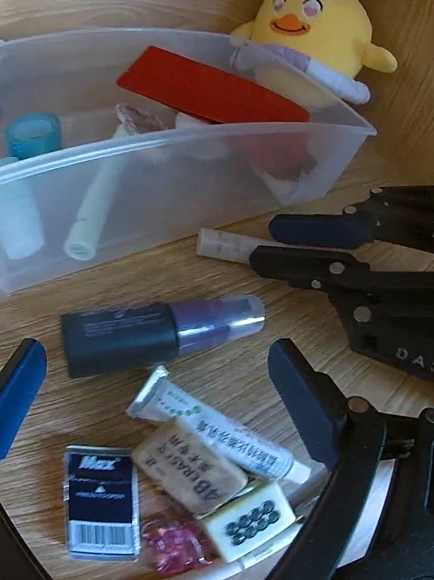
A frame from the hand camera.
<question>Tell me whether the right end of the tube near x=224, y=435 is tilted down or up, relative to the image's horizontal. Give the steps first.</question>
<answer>Ends: right x=306, y=481; left x=145, y=382
Result: down</answer>
